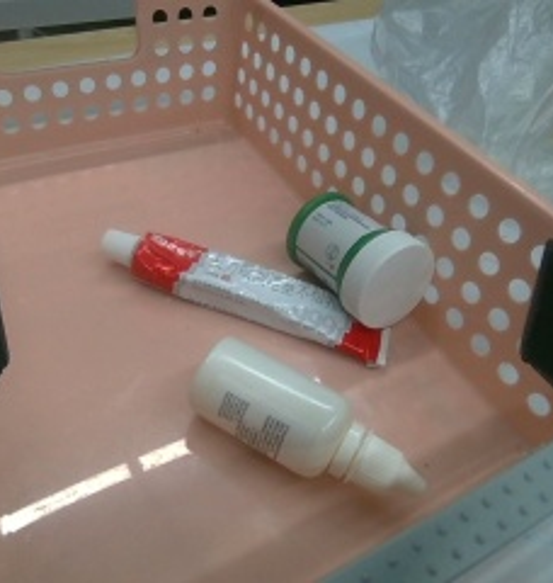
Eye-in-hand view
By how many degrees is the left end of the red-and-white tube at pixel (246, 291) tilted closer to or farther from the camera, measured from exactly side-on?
Farther by 7°.
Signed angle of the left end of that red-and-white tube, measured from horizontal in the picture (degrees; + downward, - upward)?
-20
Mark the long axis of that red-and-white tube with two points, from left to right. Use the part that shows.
(103, 238) and (391, 344)
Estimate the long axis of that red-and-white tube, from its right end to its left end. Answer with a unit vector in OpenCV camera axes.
(-0.94, -0.34, 0.06)
